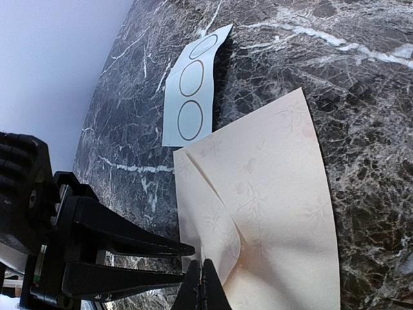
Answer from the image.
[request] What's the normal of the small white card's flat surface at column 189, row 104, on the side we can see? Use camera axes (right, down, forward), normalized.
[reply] (-0.73, -0.02, -0.68)
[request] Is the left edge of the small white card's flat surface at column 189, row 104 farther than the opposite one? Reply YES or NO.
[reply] YES
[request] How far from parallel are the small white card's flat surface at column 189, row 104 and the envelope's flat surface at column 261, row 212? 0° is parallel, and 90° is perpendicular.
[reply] 11°
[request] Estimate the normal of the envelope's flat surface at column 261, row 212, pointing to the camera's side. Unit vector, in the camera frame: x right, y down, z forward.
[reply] (-0.71, -0.21, -0.67)
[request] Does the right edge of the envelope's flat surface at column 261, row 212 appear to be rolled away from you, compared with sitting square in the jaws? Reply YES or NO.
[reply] NO
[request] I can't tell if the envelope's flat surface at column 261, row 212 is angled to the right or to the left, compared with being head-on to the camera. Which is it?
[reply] left
